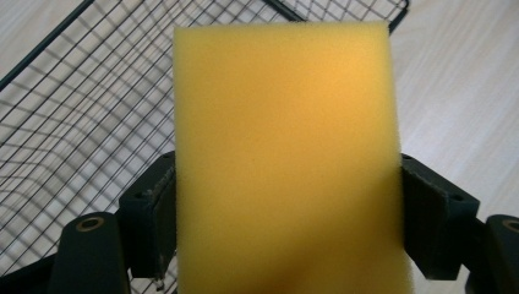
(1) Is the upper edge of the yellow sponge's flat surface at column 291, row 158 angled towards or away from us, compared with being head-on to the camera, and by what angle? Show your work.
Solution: Normal (right, down, forward): x=0.02, y=-0.04, z=-1.00
Result: 0 degrees.
